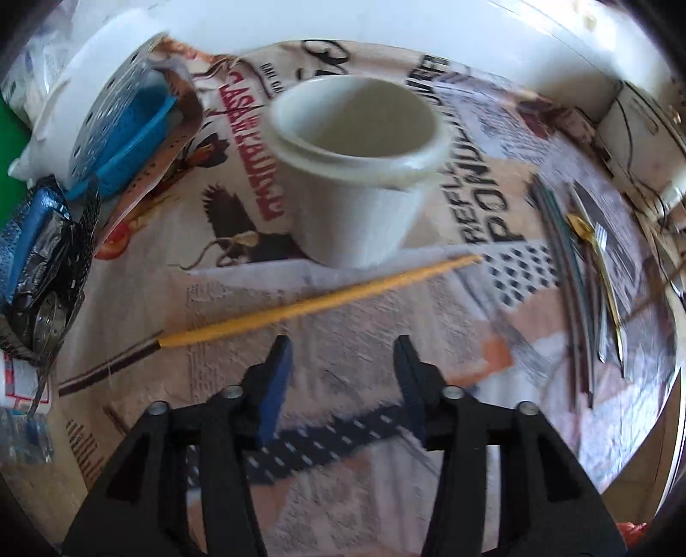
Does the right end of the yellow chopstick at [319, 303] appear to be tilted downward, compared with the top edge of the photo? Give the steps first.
Ends: right [480, 255]; left [158, 345]
Result: no
